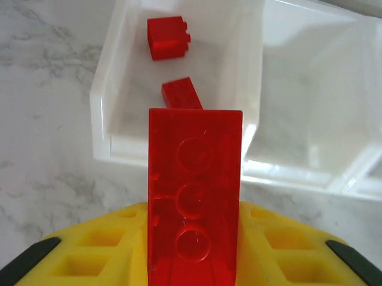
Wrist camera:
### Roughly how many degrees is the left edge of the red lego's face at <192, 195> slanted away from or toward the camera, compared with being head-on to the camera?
3° toward

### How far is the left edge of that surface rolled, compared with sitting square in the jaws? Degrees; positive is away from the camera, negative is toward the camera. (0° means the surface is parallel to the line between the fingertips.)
-3

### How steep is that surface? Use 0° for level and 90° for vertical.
14°

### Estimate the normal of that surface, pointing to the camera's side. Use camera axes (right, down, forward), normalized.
x=0.04, y=-0.02, z=-1.00

